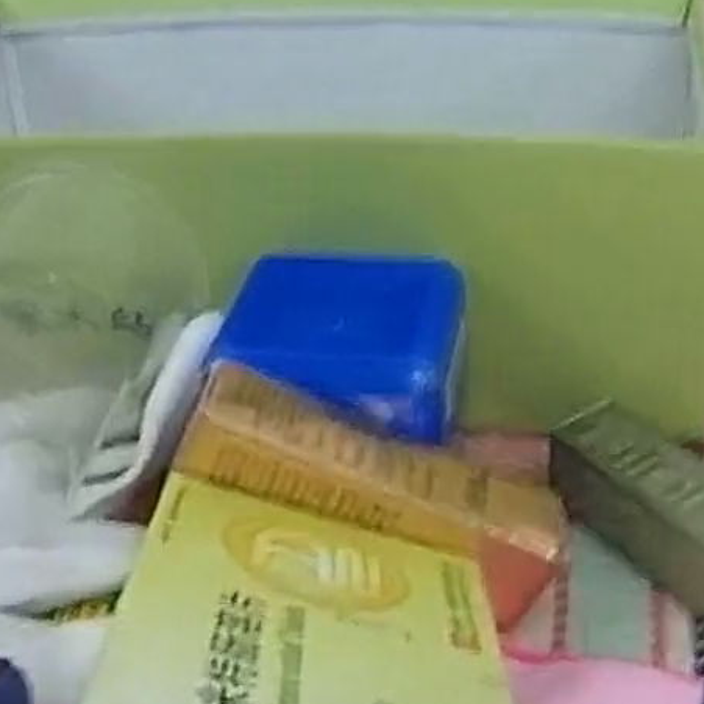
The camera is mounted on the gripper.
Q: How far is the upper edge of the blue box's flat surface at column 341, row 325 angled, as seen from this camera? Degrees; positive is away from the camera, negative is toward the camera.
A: 57
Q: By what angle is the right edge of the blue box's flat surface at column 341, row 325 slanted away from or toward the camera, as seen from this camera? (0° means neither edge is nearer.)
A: toward by 7 degrees
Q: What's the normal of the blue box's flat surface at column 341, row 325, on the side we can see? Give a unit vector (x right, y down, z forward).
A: x=-0.06, y=-0.83, z=-0.56
